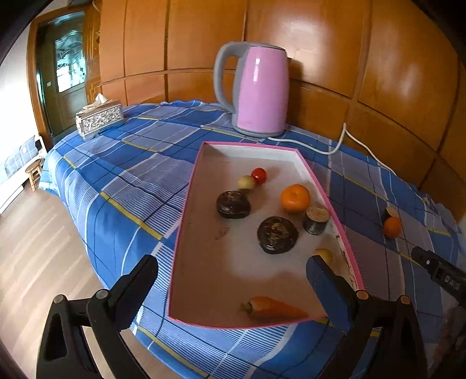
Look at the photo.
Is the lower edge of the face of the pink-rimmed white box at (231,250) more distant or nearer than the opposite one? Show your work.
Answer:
Normal (right, down, forward): [0.07, -0.76, -0.64]
Result: nearer
